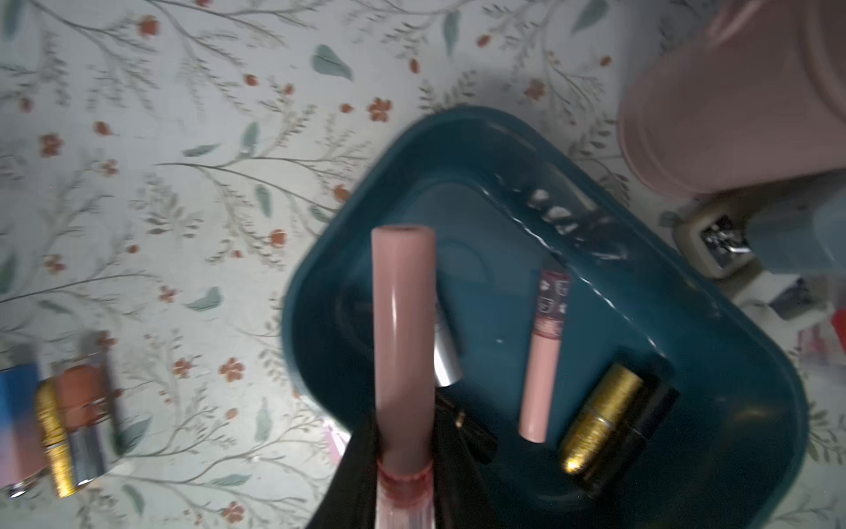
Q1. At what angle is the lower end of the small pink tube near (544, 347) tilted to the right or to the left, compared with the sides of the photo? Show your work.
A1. Ends: lower (530, 441); upper (557, 260)
Result: Left by 9°.

